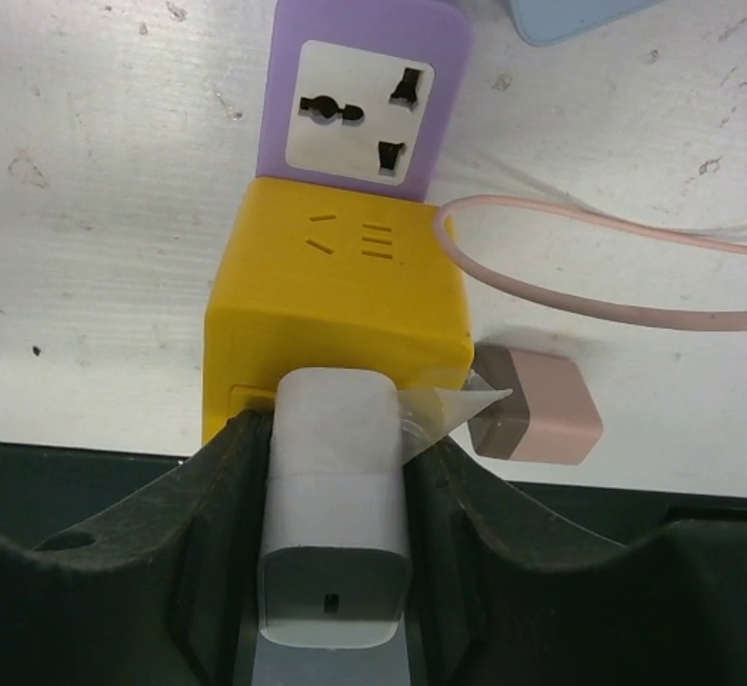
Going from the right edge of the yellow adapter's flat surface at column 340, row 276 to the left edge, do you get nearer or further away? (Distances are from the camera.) Nearer.
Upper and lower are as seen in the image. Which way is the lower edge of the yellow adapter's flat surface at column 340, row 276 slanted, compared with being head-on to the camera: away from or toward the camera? Toward.
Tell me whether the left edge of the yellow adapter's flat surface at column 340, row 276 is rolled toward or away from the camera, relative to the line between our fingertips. Toward.
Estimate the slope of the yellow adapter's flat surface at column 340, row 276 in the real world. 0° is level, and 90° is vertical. 90°.
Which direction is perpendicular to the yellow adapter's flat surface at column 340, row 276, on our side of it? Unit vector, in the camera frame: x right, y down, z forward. x=0.19, y=-0.73, z=-0.65
